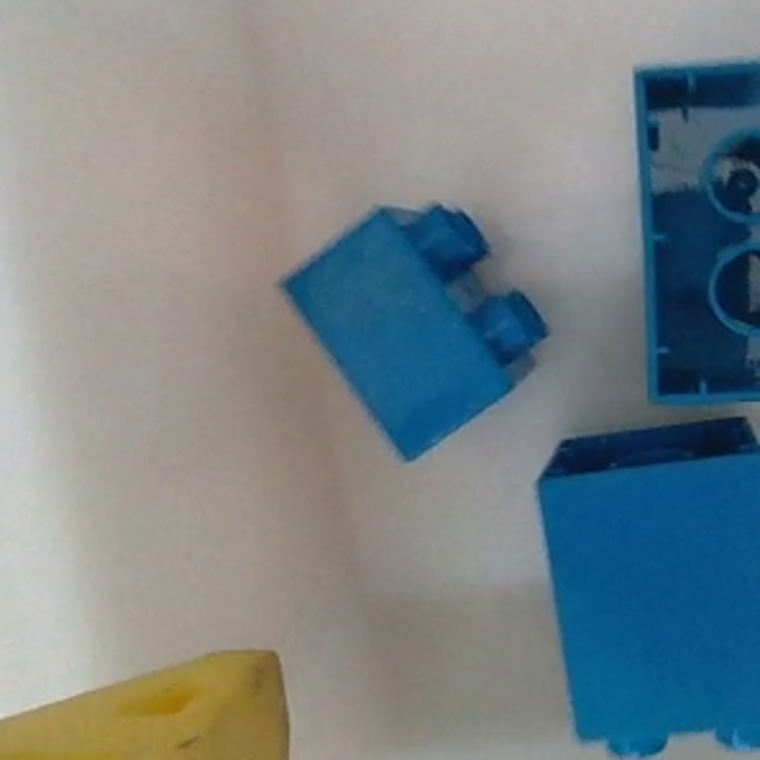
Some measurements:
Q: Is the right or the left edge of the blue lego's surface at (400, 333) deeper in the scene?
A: the left edge
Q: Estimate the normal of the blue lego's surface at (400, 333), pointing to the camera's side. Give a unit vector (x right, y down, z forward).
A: x=-0.25, y=0.11, z=-0.96
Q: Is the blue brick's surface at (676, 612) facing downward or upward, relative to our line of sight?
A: downward
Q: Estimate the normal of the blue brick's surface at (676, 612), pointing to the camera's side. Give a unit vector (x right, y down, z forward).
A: x=-0.18, y=0.15, z=-0.97
